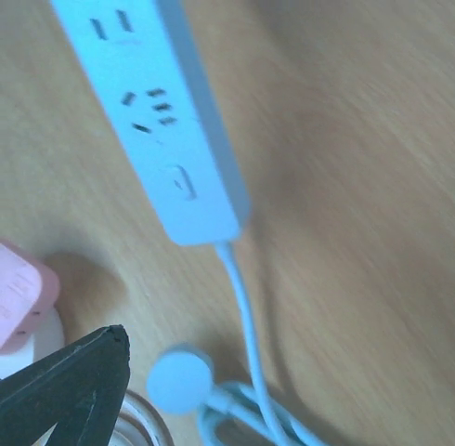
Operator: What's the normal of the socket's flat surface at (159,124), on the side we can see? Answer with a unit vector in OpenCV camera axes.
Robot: [-0.21, 0.49, -0.84]
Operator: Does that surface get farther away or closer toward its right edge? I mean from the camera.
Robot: closer
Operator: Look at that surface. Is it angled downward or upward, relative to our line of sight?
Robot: down
